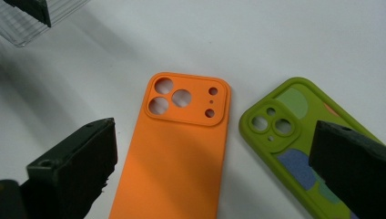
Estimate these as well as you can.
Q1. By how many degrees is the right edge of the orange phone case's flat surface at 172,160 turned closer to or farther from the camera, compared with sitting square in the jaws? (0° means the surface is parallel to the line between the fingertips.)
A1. 6 degrees closer

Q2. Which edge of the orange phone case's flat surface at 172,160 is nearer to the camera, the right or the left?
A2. Right

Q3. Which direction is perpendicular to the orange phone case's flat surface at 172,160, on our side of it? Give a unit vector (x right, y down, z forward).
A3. [-0.09, -0.34, -0.93]

